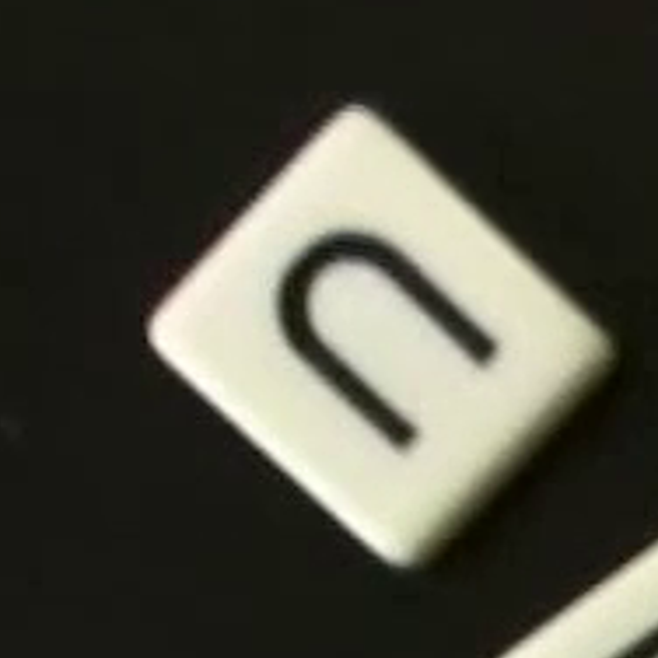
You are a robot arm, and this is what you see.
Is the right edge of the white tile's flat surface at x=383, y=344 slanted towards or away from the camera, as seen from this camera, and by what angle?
towards by 19°
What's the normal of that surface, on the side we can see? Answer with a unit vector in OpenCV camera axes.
x=-0.33, y=-0.13, z=-0.93
